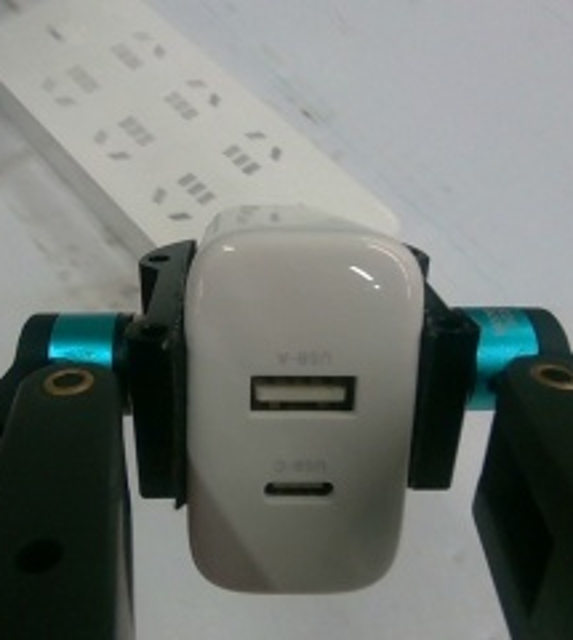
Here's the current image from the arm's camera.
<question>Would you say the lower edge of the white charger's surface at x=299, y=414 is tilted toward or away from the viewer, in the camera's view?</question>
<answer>Away.</answer>
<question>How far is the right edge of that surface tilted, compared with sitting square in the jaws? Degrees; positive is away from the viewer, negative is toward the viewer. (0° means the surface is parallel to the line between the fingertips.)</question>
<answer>-2</answer>
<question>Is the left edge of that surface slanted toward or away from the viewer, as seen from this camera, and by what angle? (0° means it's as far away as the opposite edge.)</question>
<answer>Toward by 5 degrees.</answer>
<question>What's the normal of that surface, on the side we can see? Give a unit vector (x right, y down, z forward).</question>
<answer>x=0.06, y=0.22, z=-0.97</answer>
